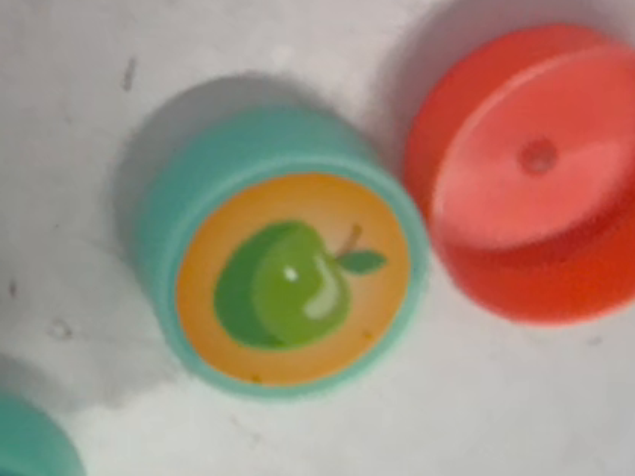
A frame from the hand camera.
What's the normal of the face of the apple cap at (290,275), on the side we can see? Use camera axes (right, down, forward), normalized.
(0.32, 0.49, -0.81)
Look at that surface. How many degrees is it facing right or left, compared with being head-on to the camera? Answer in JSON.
{"direction": "right", "degrees": 20}
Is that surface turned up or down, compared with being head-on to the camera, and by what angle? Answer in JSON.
{"direction": "down", "degrees": 33}
